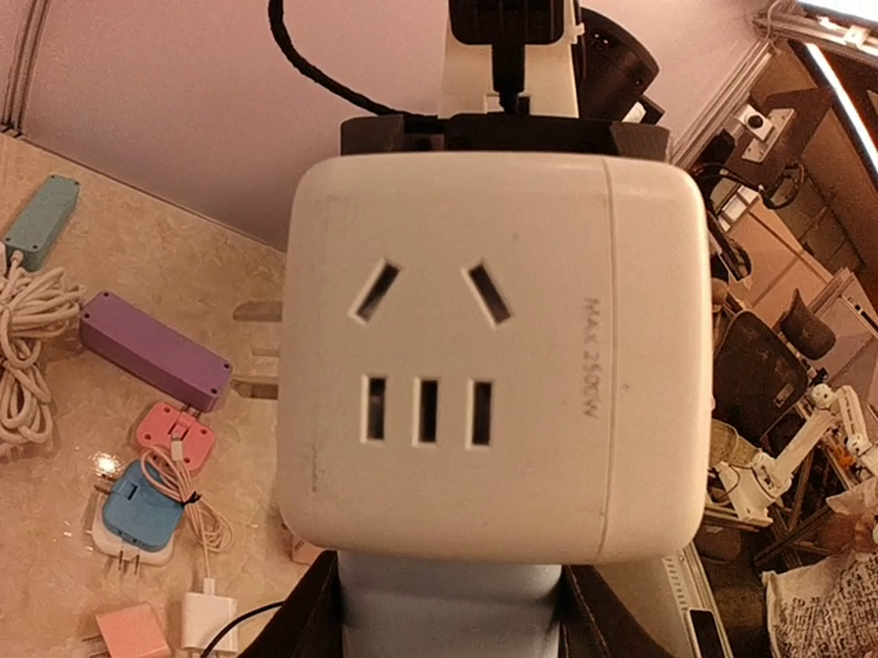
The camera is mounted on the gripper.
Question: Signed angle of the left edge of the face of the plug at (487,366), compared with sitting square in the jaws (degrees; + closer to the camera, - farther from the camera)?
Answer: -4

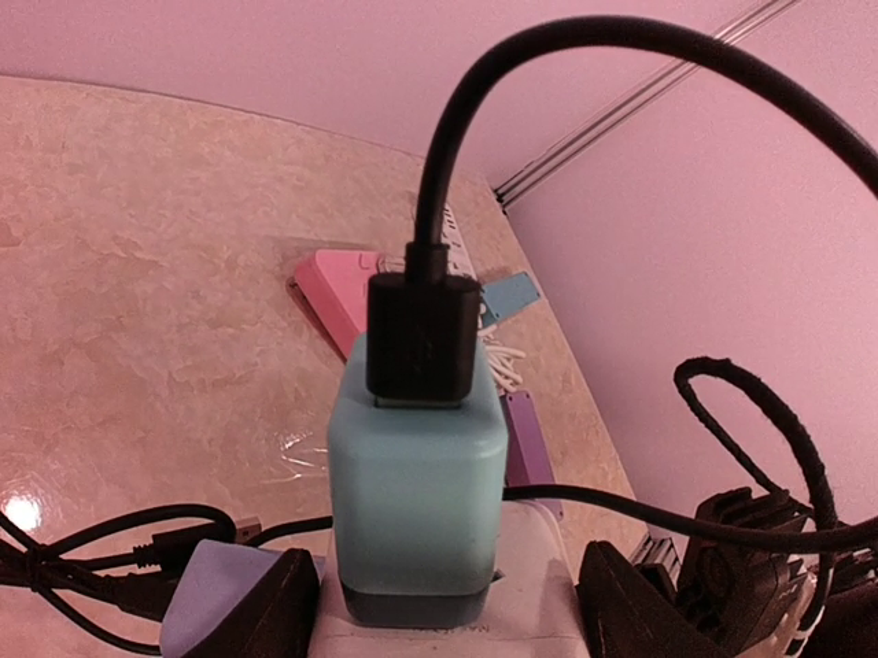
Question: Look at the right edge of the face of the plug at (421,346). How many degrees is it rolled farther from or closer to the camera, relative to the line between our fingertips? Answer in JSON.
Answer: {"direction": "farther", "degrees": 2}

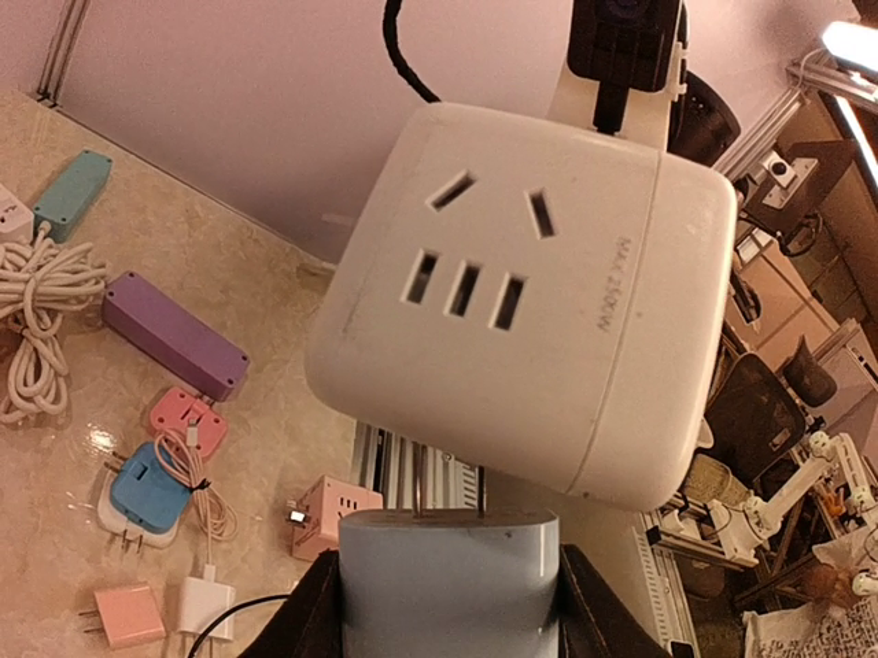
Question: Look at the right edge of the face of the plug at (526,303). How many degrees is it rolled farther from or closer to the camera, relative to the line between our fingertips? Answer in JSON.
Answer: {"direction": "closer", "degrees": 9}

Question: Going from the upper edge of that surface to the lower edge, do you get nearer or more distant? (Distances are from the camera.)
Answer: nearer

